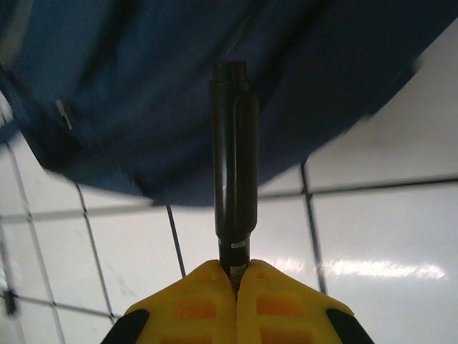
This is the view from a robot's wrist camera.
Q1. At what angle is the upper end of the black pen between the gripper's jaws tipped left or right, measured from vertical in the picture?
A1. 0 deg

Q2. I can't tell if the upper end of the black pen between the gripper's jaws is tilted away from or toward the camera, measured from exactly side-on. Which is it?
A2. toward the camera

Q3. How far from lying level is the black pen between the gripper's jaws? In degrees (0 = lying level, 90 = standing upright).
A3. 3 deg

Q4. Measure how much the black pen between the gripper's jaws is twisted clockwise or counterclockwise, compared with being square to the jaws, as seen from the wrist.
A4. 1 deg clockwise

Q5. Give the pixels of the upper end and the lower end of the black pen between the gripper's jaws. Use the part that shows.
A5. x=234, y=60 and x=235, y=293

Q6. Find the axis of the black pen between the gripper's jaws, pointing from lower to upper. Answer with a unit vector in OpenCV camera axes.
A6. [-0.01, -0.97, -0.25]

